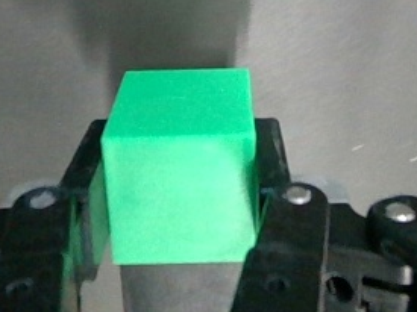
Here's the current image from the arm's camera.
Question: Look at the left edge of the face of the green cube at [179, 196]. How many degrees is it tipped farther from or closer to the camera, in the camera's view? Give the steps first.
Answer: Normal (right, down, forward): x=-0.01, y=0.47, z=-0.88
Result: 4 deg farther

